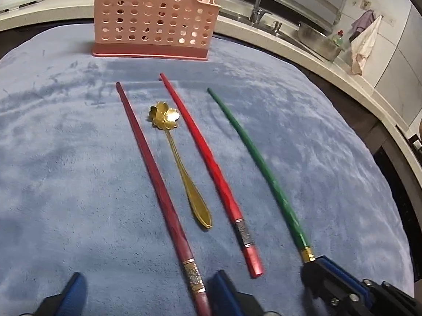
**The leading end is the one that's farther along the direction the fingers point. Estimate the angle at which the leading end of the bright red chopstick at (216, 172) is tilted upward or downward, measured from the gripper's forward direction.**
47 degrees upward.

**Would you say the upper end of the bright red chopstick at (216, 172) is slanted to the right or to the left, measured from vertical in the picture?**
To the left.

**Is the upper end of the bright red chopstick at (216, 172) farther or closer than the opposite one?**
Farther.

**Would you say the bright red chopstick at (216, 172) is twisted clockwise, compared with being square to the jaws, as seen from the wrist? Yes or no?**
No.

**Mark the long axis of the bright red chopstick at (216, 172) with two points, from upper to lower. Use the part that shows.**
(161, 73) and (258, 277)

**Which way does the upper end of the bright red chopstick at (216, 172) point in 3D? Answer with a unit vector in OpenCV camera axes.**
[-0.37, -0.74, 0.57]

